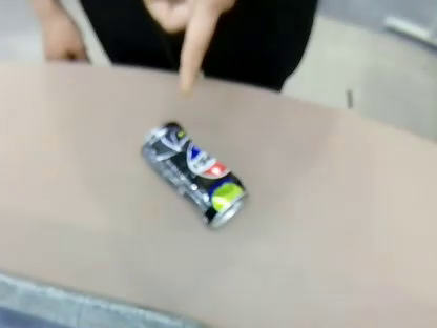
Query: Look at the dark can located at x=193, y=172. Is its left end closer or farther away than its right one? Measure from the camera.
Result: Farther away
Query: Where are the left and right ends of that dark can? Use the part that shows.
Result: x=149, y=134 and x=236, y=212
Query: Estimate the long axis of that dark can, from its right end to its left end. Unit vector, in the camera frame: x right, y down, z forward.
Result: (-0.72, -0.63, 0.29)
